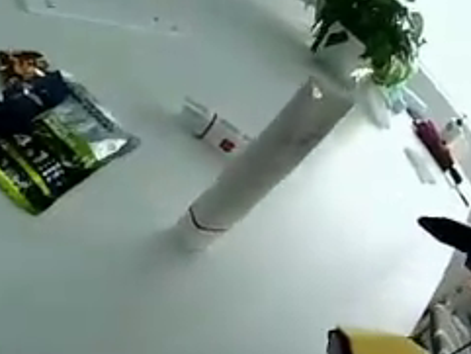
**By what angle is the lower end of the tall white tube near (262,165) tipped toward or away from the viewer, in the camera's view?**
29° away

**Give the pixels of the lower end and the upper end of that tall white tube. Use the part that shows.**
(183,242) and (336,86)

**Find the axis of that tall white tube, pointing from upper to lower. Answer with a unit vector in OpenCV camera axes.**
x=-0.60, y=0.61, z=0.52

